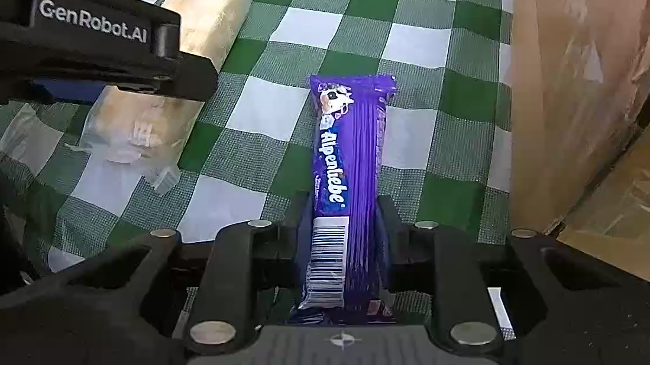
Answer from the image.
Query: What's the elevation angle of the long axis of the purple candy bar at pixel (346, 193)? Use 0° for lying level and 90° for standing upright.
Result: 2 deg.
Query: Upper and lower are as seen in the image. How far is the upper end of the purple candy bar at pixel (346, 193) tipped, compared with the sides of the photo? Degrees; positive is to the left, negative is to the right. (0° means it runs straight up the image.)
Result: -4
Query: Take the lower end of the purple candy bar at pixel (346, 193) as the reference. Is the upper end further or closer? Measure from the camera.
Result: Further.
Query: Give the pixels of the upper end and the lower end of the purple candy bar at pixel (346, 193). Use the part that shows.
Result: (354, 73) and (338, 312)
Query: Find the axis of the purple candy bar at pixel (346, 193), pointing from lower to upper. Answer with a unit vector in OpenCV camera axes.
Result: [0.09, -0.87, 0.49]
